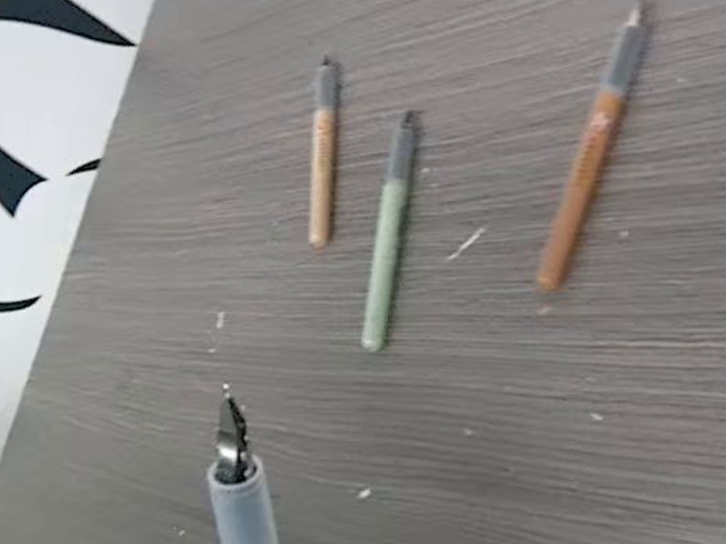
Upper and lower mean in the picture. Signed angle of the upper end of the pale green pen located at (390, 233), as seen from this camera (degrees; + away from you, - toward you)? 26
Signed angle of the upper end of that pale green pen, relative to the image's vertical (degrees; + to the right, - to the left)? 9
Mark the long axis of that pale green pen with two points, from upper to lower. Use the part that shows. (408, 111) and (371, 351)
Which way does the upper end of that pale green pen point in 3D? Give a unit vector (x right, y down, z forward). x=0.16, y=-0.91, z=0.39
